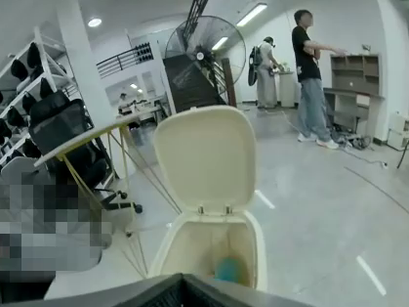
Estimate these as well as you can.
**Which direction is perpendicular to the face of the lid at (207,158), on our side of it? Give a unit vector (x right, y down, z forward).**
[-0.10, 0.43, -0.90]

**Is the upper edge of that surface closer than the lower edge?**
Yes

